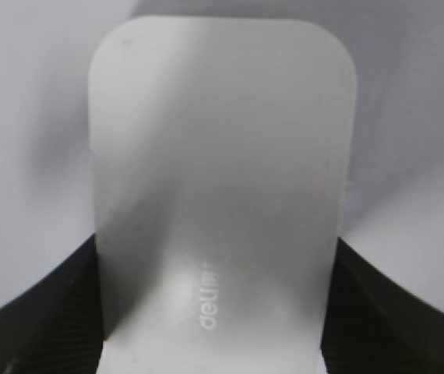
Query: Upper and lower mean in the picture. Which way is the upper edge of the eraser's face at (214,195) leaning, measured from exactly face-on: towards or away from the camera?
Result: towards
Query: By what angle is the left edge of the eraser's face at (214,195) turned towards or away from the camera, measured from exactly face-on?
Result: 4° away
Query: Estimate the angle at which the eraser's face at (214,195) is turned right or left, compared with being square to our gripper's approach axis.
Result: 6° left
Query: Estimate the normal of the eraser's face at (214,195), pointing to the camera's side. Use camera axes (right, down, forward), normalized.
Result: (-0.05, 0.26, -0.96)
